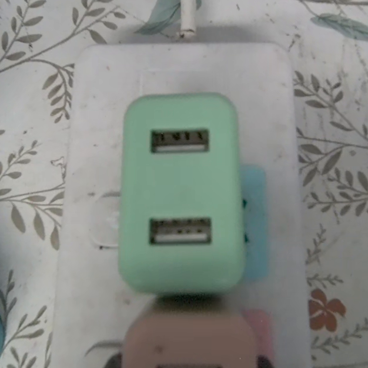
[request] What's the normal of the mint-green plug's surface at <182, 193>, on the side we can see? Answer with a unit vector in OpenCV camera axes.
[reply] x=-0.03, y=-0.20, z=-0.98
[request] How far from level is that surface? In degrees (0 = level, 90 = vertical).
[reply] 1°
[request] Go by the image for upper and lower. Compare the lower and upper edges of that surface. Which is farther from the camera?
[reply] the upper edge
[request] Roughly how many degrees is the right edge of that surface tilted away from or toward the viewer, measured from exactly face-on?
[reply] toward the viewer by 2°
